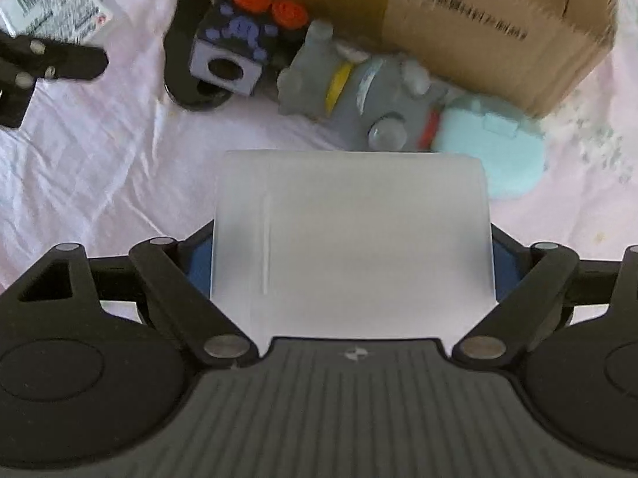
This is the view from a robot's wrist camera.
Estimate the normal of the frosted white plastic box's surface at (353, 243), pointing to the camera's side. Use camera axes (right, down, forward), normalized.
x=-0.04, y=-0.12, z=-0.99
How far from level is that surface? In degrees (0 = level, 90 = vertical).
3°
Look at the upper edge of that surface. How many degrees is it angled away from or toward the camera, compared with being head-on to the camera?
Away by 7°
